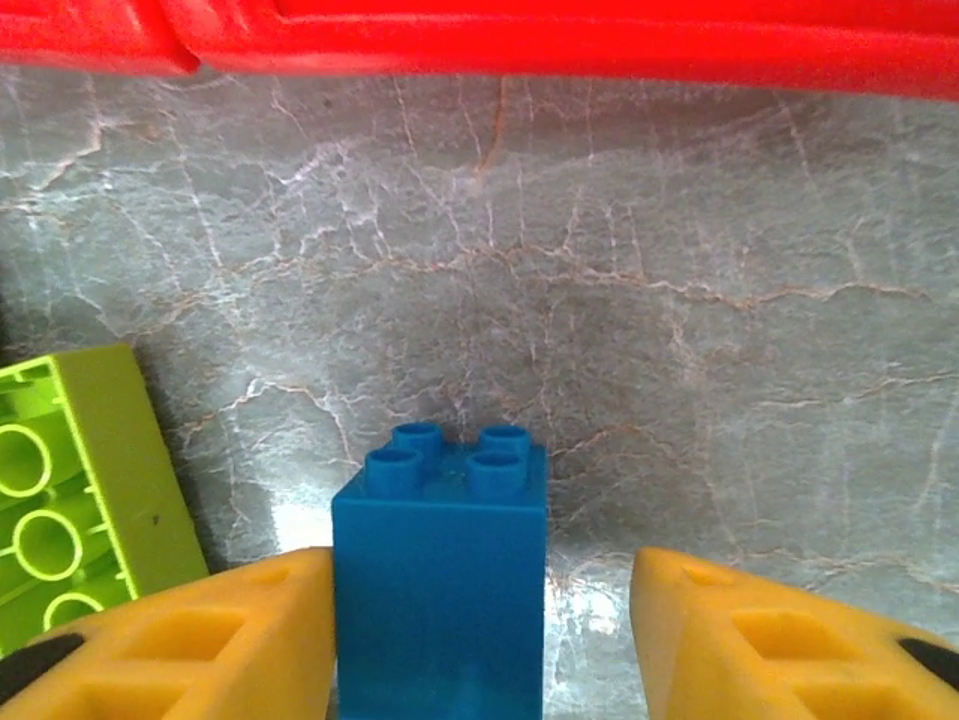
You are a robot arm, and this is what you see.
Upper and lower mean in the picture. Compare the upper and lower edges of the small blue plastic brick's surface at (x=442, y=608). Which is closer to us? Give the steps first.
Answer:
Normal (right, down, forward): x=-0.11, y=0.11, z=-0.99
Result: Upper.
